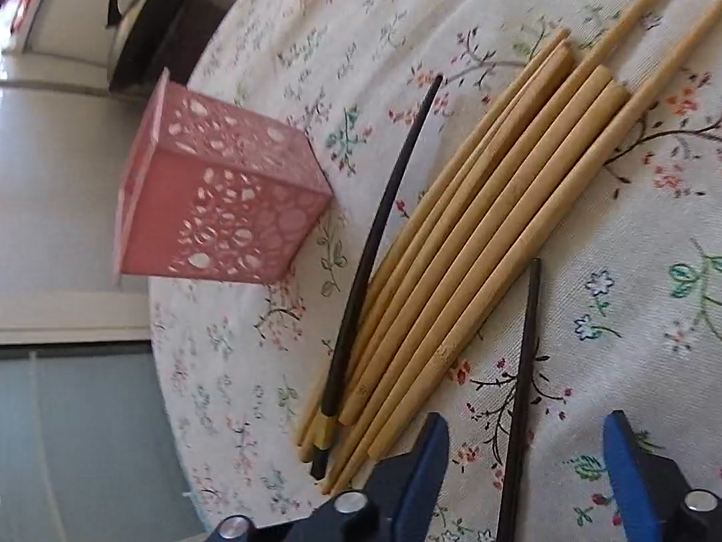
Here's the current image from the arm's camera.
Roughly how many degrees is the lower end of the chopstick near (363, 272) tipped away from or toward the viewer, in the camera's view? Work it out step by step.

Ends: lower (317, 479); upper (440, 74)
Axis, upper to lower (right, down, forward): (-0.29, 0.95, 0.13)
Result: 10° away

